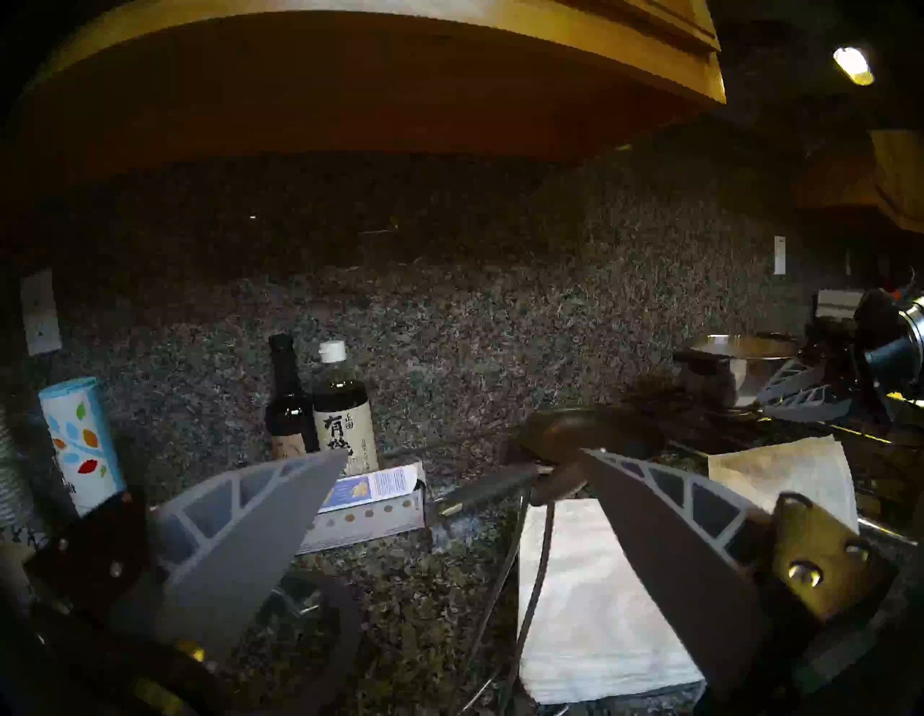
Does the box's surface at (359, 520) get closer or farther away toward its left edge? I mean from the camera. closer
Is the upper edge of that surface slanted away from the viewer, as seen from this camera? no
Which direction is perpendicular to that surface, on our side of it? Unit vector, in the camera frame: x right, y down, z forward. x=0.35, y=0.28, z=-0.89
